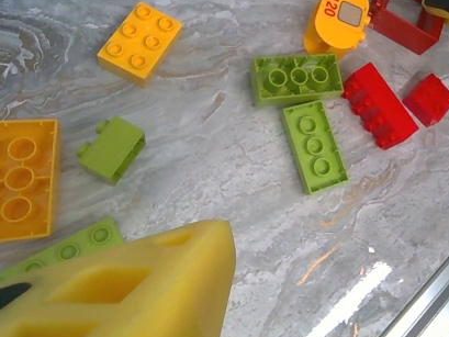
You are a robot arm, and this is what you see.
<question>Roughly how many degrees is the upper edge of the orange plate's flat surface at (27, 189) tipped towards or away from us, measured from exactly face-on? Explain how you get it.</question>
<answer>Normal (right, down, forward): [0.16, -0.16, -0.98]
Result: away from us by 8°</answer>
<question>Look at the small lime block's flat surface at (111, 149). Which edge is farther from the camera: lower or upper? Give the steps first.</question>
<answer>Normal (right, down, forward): [0.15, -0.13, -0.98]
Result: the upper edge</answer>
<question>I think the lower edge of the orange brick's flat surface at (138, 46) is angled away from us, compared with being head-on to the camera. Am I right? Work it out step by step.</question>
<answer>Normal (right, down, forward): [0.13, -0.16, -0.98]
Result: no</answer>
